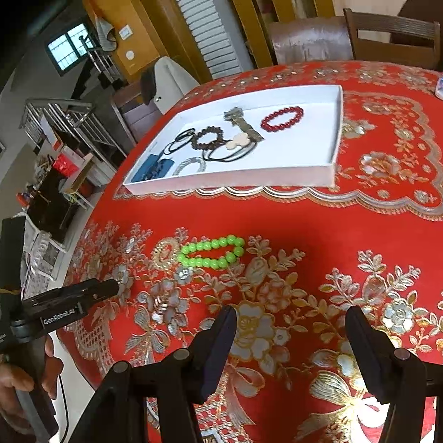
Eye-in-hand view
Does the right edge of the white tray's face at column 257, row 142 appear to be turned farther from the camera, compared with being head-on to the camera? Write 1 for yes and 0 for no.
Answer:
0
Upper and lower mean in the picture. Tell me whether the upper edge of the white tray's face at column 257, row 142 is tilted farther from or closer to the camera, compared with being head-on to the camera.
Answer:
farther
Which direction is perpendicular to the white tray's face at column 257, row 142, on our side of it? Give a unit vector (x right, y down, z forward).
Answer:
(-0.44, -0.54, -0.72)
